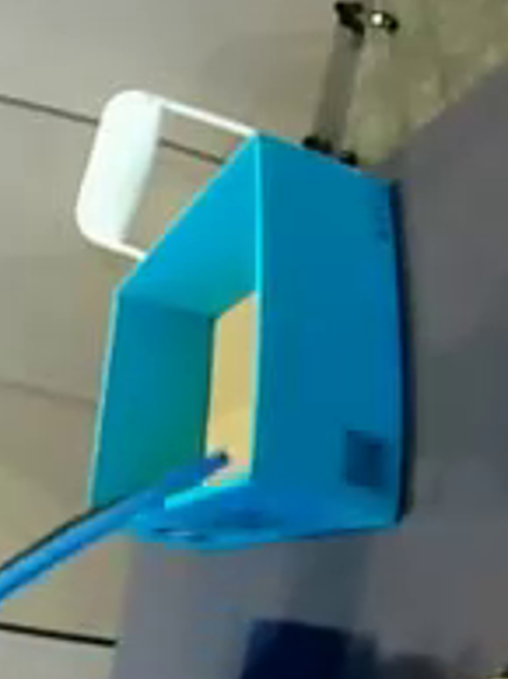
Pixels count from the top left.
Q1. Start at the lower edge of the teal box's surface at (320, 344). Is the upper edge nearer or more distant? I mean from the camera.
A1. More distant.

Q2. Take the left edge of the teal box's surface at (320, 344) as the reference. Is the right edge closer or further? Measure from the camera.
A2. Further.

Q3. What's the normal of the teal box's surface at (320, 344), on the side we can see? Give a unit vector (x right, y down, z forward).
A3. x=0.51, y=-0.32, z=-0.79

